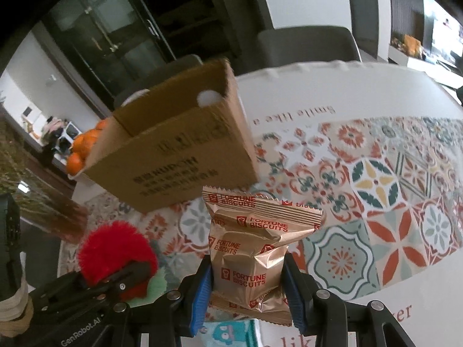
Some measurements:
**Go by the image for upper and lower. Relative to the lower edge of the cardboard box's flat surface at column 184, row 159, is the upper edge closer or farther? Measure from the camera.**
closer

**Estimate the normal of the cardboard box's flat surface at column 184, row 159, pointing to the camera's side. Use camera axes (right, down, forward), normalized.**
x=0.06, y=0.80, z=-0.60

